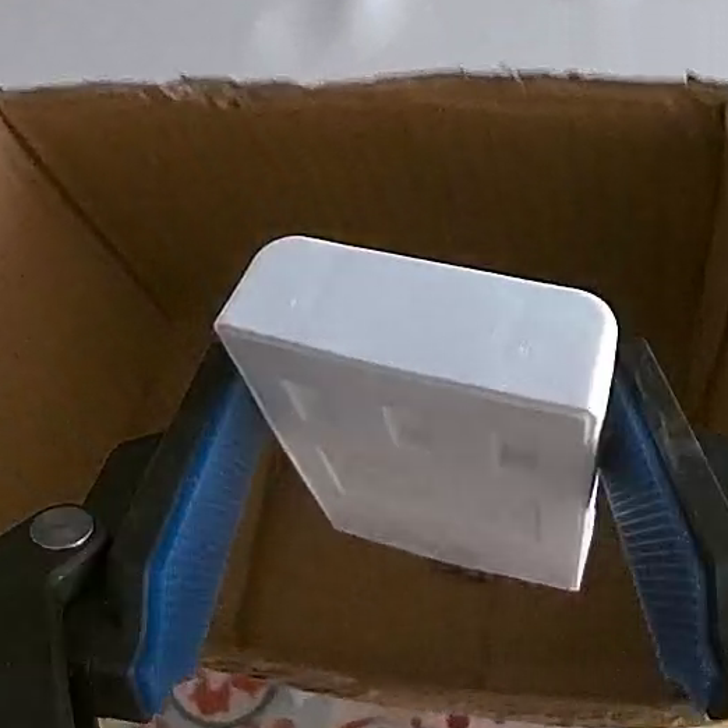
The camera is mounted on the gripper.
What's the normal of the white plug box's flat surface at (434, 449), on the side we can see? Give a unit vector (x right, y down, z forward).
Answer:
(-0.31, 0.82, -0.49)
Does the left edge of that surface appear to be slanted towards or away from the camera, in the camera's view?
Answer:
away
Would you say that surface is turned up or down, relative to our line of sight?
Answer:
down
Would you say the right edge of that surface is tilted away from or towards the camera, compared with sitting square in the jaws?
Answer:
towards
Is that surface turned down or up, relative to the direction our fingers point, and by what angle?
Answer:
down by 29 degrees
